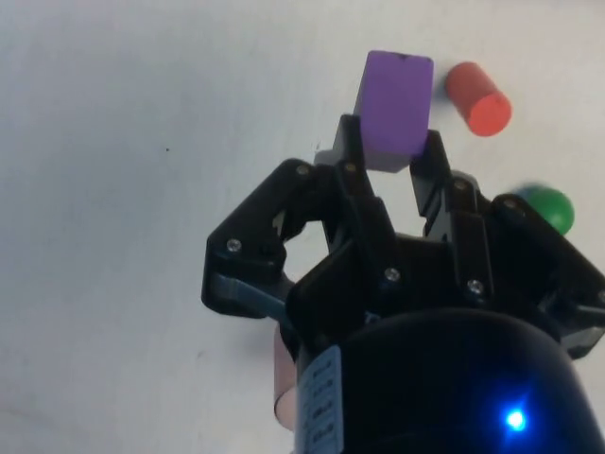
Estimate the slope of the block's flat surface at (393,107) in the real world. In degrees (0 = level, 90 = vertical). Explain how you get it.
Normal (right, down, forward): x=-0.01, y=-0.24, z=-0.97
Up: x=0.05, y=0.56, z=-0.83
Result: 48°
